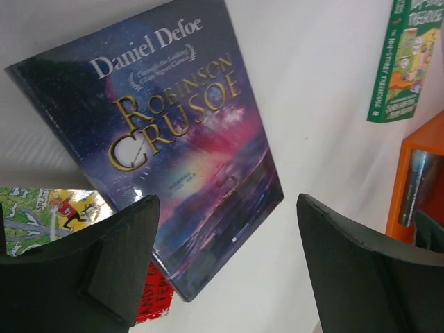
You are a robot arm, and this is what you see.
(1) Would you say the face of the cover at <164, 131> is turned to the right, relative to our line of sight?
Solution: yes
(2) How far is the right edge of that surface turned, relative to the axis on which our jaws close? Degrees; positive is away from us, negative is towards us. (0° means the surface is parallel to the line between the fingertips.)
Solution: 41
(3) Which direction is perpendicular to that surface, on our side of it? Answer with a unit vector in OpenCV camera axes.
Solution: [0.63, 0.19, -0.75]
